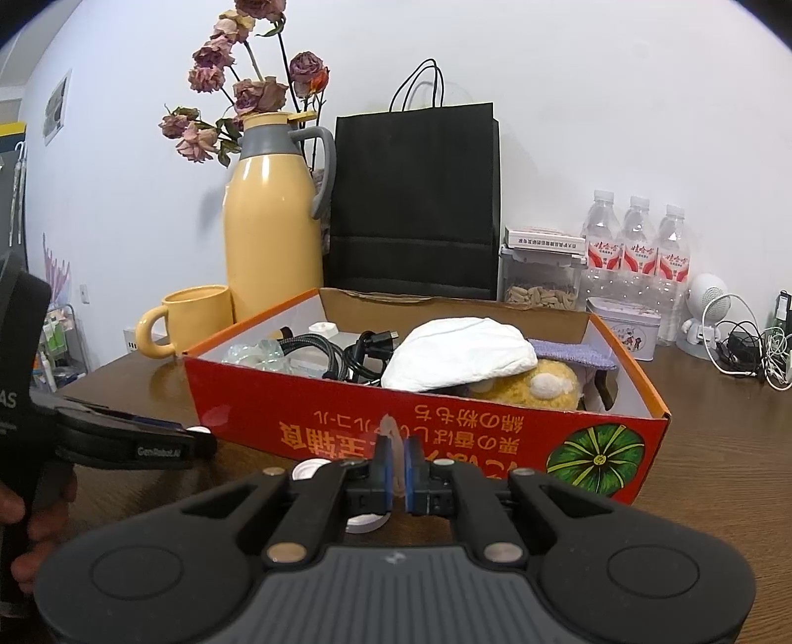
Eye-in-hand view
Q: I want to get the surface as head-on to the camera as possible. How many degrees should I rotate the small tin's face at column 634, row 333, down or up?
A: Turn it up by 17°
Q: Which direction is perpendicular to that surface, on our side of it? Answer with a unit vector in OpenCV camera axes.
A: [-0.27, 0.24, -0.93]
